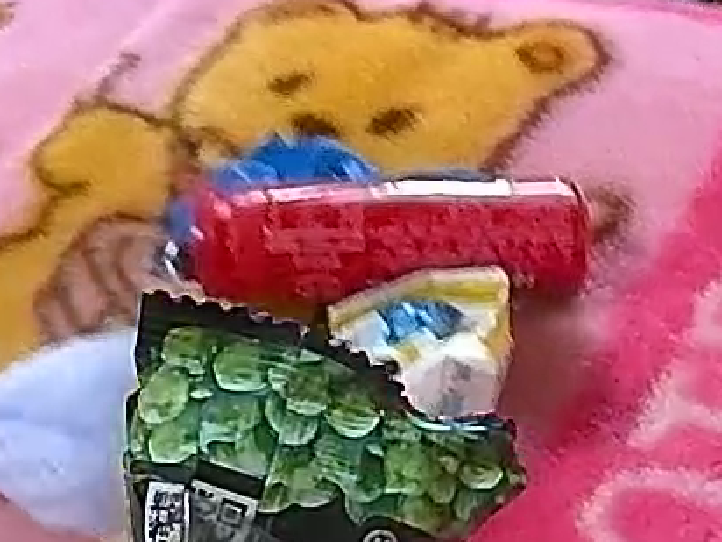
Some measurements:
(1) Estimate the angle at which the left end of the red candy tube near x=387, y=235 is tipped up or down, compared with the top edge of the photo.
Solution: 5° down
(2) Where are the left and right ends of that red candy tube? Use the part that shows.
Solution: x=184, y=254 and x=589, y=221
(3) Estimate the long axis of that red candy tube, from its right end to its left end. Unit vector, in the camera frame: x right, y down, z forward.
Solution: (-1.00, 0.09, 0.01)
